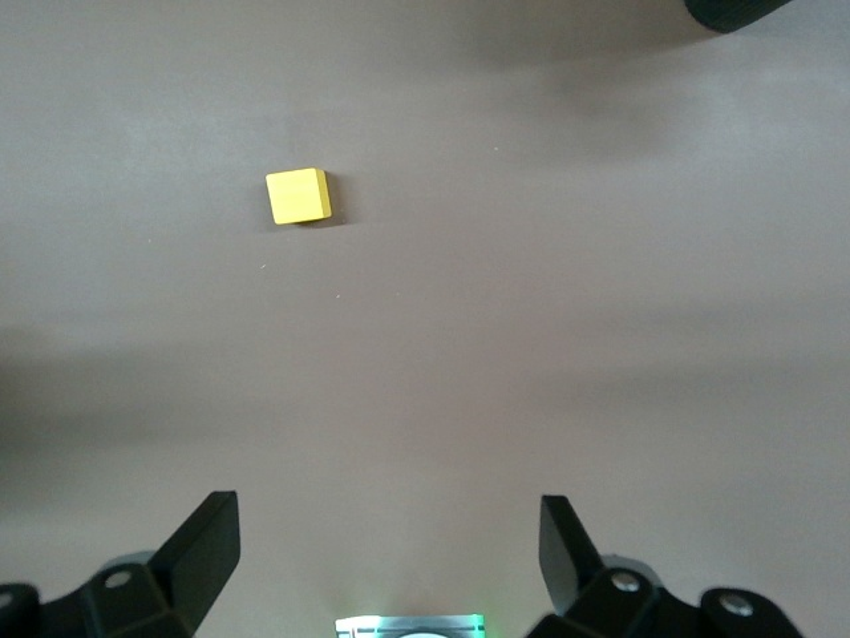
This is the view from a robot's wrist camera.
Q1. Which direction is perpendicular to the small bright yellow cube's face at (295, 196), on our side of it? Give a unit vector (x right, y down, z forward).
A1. [-0.02, 0.21, -0.98]

